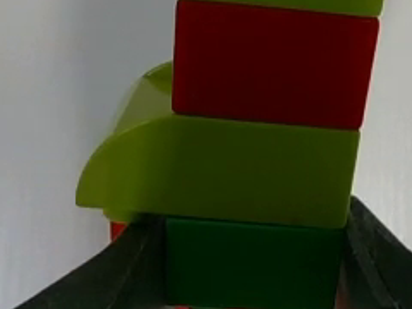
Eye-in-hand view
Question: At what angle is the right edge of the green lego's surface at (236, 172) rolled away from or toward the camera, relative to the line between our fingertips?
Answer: 1 deg toward the camera.

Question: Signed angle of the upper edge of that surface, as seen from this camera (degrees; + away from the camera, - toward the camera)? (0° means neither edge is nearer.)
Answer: -27

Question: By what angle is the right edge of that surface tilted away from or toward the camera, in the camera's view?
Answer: 3 deg toward the camera.

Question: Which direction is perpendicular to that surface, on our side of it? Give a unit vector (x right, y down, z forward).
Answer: [-0.09, 0.43, -0.90]

